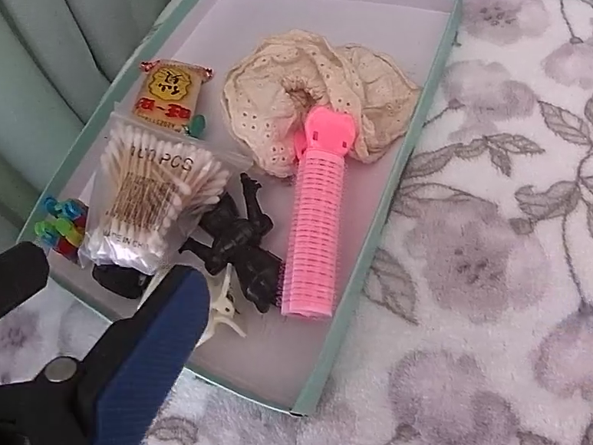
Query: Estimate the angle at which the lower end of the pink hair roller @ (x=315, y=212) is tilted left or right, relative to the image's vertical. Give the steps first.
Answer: Ends: lower (x=307, y=318); upper (x=326, y=106)
Result: 5 degrees left
